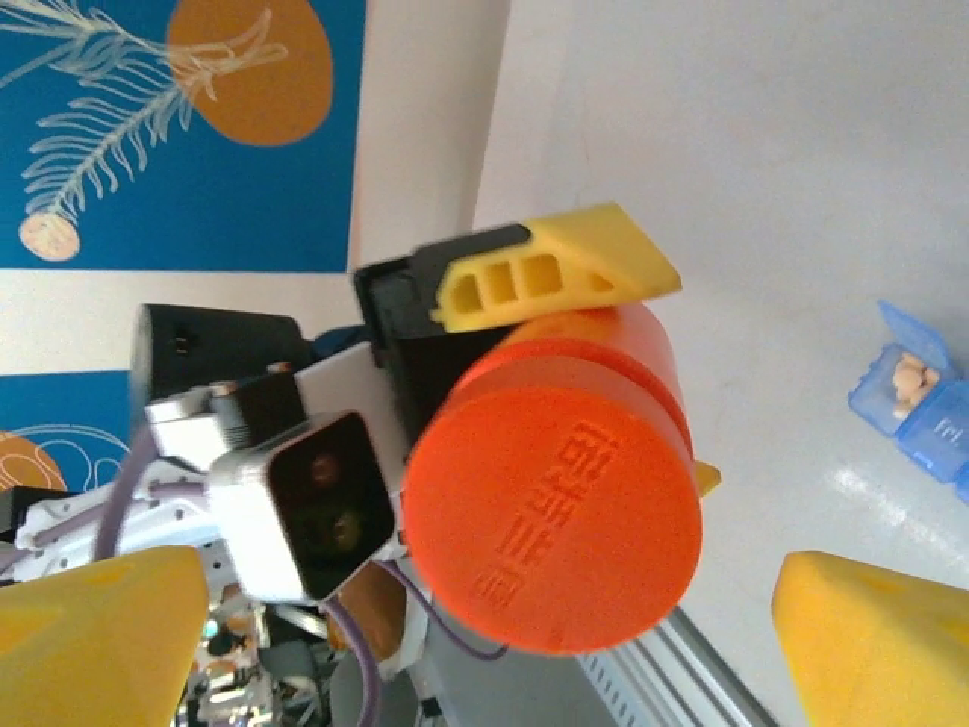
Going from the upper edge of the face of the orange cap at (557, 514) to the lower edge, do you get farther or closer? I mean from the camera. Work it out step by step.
Normal (right, down, forward): (-0.24, 0.23, -0.94)
Result: farther
